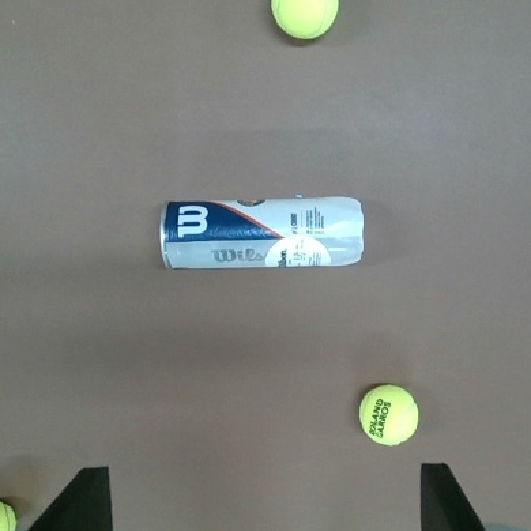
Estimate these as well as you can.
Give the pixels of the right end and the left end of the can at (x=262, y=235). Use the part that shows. (x=362, y=233) and (x=160, y=236)
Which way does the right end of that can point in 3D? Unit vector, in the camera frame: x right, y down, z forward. x=1.00, y=-0.02, z=-0.03
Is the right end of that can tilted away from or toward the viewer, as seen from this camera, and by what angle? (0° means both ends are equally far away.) 2° toward the viewer
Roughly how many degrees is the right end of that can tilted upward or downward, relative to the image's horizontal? 1° upward
